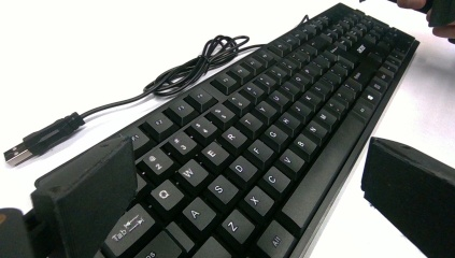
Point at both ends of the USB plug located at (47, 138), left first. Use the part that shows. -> (6, 161) and (81, 118)
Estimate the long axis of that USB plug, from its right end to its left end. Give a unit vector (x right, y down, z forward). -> [-0.65, 0.58, -0.49]
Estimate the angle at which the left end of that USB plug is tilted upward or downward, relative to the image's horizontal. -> down by 30 deg
